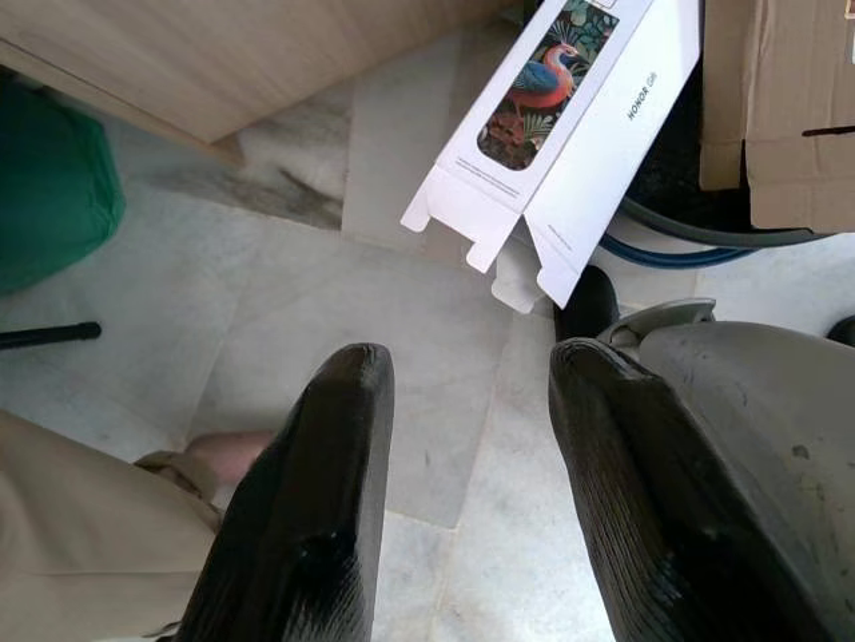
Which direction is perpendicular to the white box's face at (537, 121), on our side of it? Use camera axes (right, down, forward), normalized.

x=0.04, y=-0.19, z=-0.98

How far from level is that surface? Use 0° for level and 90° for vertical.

20°.

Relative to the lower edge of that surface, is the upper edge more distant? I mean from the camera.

Yes.

